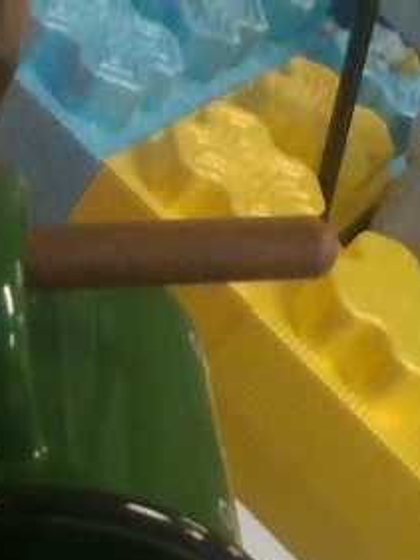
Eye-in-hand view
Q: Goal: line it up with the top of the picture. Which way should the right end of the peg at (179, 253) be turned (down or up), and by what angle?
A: turn it 2 degrees down
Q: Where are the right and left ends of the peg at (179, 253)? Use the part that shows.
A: (337, 247) and (26, 258)
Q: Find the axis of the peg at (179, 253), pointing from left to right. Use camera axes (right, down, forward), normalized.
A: [1.00, -0.02, 0.01]
